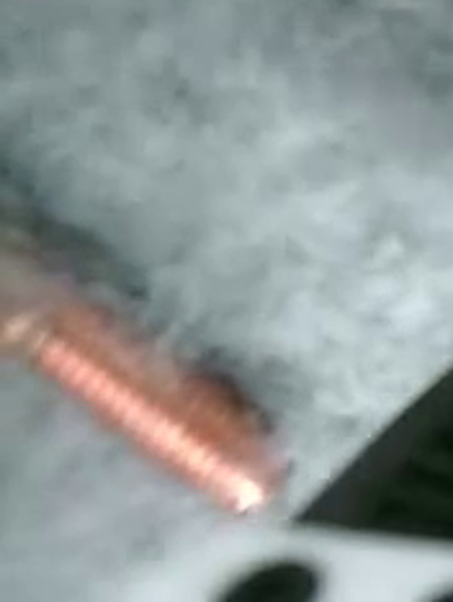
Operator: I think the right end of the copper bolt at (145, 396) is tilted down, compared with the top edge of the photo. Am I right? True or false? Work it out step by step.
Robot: Ends: right (279, 486); left (7, 301)
Result: true
